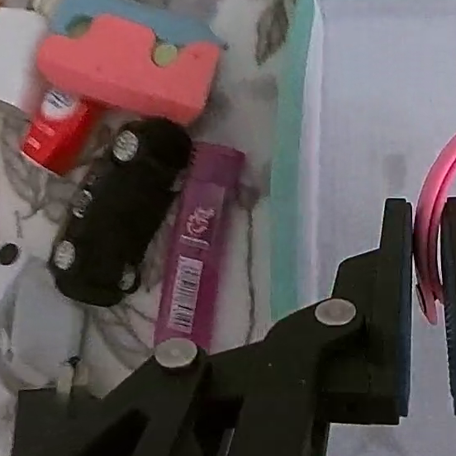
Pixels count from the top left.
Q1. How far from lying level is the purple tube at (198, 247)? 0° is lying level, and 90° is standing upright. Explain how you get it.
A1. Ends: upper (220, 144); lower (181, 350)
Axis, lower to upper (right, down, forward): x=0.21, y=-0.98, z=0.03
Up: x=-0.33, y=-0.11, z=-0.94
Result: 1°

